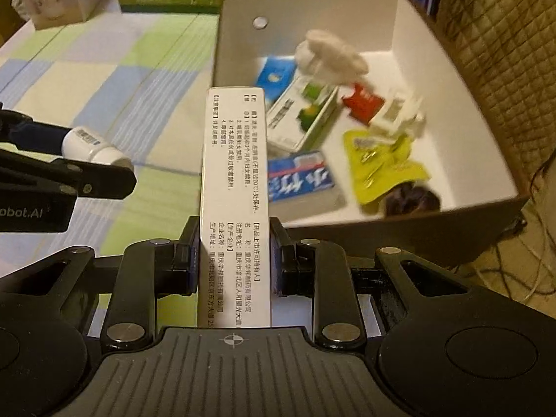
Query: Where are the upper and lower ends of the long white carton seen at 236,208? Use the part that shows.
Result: 235,87 and 237,328
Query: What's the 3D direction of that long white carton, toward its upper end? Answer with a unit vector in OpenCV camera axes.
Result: [-0.05, -0.95, 0.31]
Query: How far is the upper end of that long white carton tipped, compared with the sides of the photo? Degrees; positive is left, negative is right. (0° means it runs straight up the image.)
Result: 0
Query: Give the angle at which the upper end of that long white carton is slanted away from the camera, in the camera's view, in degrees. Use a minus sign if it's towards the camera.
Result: 21
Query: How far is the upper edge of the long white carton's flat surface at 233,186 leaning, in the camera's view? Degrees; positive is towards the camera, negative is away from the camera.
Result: -23
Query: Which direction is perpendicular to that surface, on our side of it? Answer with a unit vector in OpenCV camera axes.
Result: [0.07, -0.33, -0.94]
